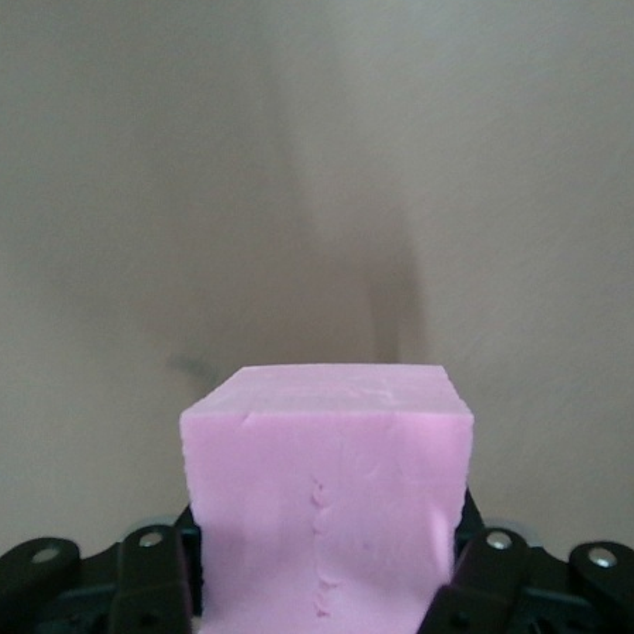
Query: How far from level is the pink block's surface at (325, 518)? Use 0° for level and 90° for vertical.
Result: 2 degrees
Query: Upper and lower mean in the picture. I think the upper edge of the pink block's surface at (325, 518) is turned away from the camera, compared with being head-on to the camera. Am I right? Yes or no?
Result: No
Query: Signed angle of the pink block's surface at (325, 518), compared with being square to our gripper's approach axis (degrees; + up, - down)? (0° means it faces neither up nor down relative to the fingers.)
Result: -2
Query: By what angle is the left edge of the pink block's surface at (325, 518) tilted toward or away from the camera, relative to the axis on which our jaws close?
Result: 2 degrees toward
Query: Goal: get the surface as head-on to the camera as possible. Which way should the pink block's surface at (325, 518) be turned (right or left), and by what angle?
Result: Turn it 3 degrees right
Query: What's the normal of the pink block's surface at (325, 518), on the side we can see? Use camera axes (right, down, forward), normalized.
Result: x=-0.06, y=0.15, z=-0.99
